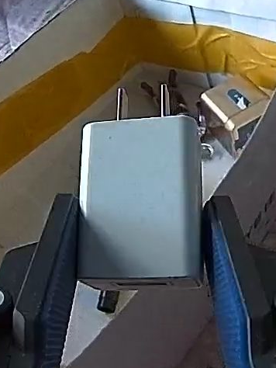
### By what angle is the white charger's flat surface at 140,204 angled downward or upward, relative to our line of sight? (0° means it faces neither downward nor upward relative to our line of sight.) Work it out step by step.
Normal (right, down, forward): (-0.20, -0.27, -0.94)
Result: 14 degrees upward

